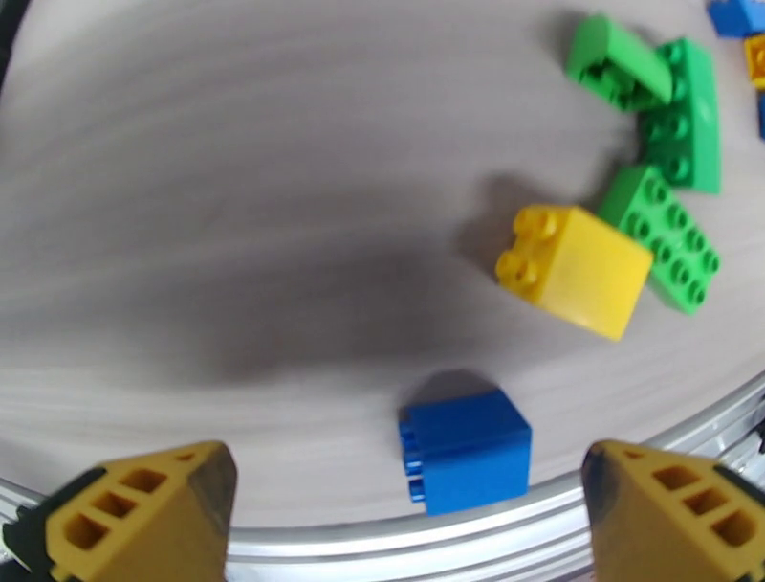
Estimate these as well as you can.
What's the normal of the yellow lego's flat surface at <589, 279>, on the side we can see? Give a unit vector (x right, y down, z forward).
[0.06, 0.21, -0.98]
